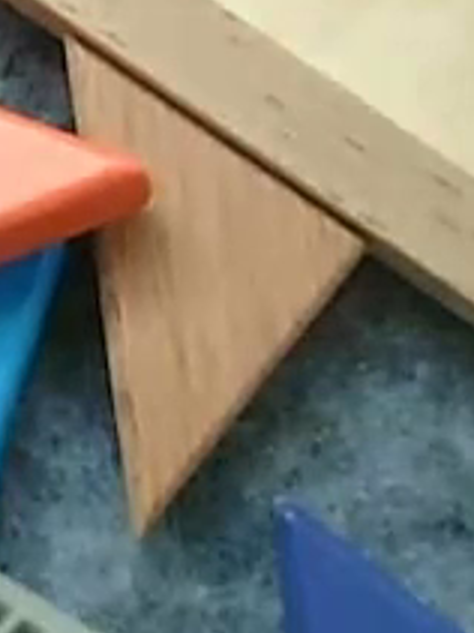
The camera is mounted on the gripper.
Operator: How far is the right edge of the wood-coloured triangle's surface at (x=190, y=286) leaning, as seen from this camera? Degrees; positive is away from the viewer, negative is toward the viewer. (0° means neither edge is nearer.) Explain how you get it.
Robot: Normal (right, down, forward): [0.05, -0.10, -0.99]
Result: 1
